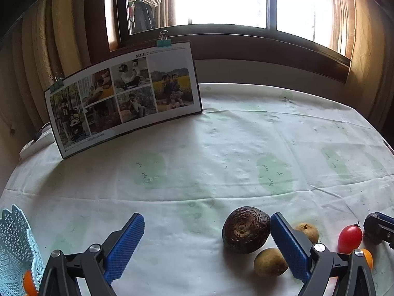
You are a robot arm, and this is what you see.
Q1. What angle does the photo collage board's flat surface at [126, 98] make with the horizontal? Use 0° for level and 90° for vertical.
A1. 72°

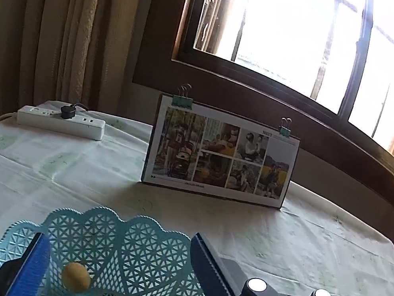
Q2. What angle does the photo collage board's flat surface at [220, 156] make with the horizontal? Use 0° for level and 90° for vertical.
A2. 72°

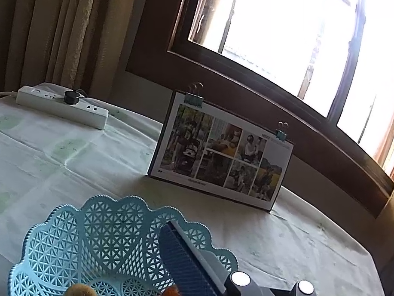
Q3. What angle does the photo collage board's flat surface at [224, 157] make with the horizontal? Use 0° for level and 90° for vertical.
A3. 72°

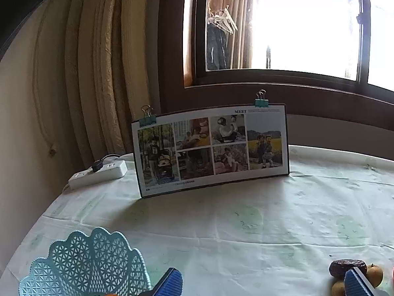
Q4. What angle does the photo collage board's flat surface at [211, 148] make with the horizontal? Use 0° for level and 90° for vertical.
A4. 72°

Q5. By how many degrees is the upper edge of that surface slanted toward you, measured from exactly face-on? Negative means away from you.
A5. 1

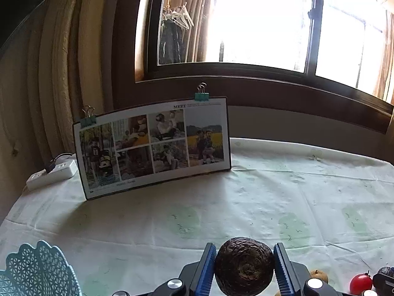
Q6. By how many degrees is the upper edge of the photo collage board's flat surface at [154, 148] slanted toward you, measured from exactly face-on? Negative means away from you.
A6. 4

